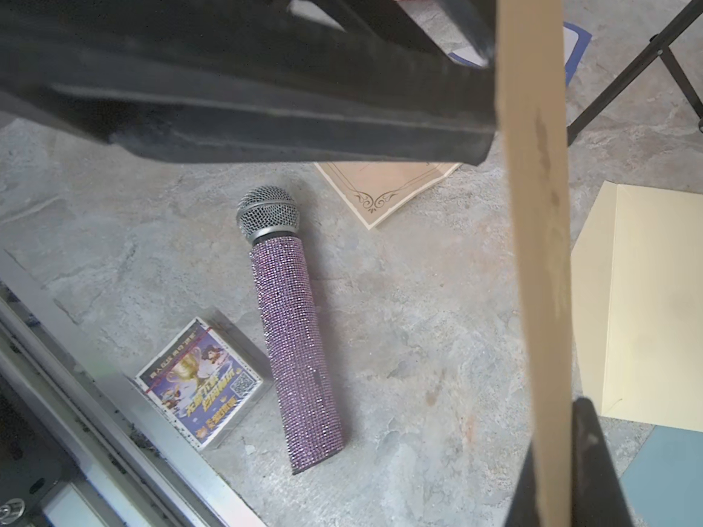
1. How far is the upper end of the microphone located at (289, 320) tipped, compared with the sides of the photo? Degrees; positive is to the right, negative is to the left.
-11
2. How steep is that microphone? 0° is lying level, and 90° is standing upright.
4 degrees.
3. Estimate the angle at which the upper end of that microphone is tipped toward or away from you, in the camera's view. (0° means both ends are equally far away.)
Away by 18 degrees.
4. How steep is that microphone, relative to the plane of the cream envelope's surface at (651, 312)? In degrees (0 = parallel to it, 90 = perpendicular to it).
4 degrees.
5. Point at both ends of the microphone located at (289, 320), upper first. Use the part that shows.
(263, 185) and (318, 463)
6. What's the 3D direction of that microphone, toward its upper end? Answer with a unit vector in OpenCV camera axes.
(-0.26, -0.90, 0.35)
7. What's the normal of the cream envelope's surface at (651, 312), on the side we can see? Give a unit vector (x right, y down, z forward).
(-0.37, -0.31, -0.88)
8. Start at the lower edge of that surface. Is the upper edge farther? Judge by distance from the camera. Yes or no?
Yes.
